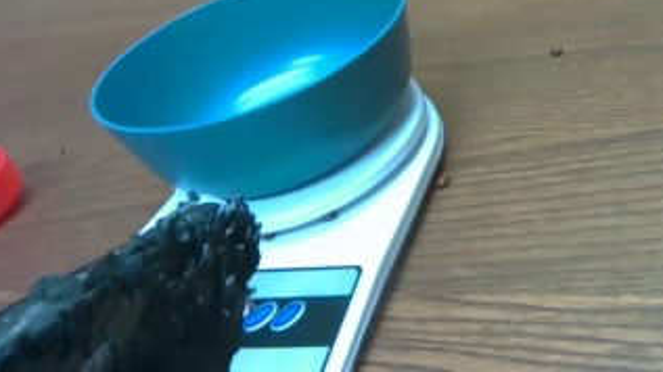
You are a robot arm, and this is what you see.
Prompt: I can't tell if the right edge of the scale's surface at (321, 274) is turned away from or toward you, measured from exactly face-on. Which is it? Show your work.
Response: Normal (right, down, forward): [-0.36, -0.68, -0.63]
Result: Toward me.

